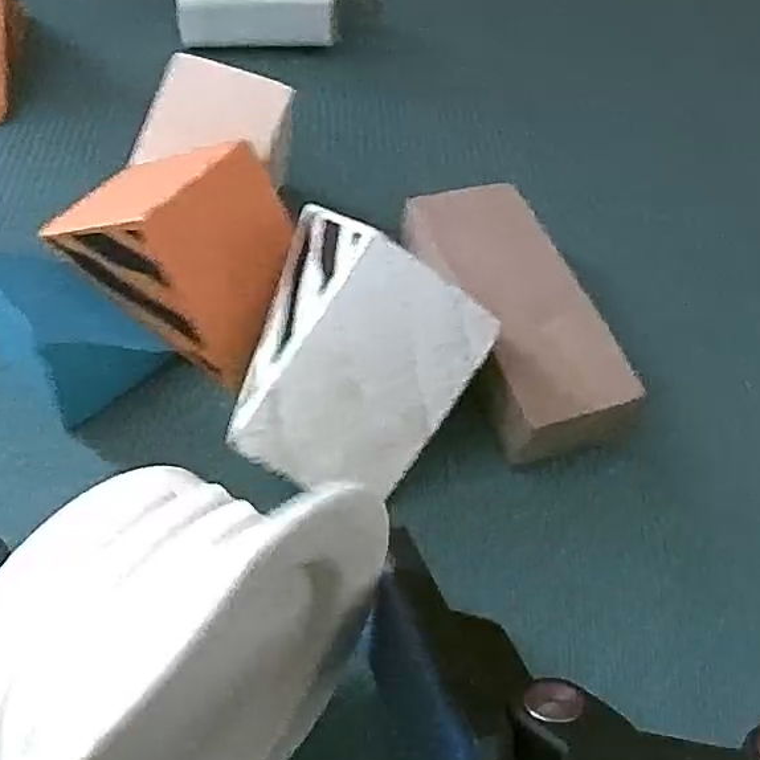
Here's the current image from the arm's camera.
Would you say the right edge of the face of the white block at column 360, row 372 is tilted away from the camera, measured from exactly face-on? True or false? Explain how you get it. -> Normal (right, down, forward): x=0.29, y=0.23, z=-0.93
Result: True.
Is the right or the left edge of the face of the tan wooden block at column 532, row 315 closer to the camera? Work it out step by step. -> Normal (right, down, forward): x=0.14, y=-0.53, z=-0.83
Result: Left.
